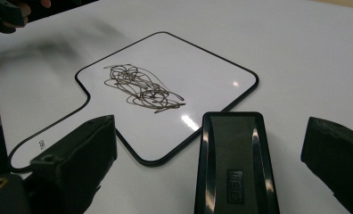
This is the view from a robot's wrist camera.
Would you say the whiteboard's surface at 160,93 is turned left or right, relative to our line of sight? left
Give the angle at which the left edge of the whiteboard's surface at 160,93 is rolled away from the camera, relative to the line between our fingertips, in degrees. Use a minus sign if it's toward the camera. 8
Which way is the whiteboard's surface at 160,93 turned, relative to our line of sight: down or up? up
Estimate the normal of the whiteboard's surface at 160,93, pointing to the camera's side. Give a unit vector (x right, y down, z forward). x=-0.18, y=-0.67, z=-0.72
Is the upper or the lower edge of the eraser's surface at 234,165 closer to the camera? lower
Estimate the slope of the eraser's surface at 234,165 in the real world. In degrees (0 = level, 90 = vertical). 0°
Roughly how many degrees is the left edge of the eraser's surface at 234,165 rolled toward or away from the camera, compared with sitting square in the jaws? 8° away
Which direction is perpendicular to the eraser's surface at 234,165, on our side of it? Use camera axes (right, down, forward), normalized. x=-0.17, y=-0.68, z=-0.72
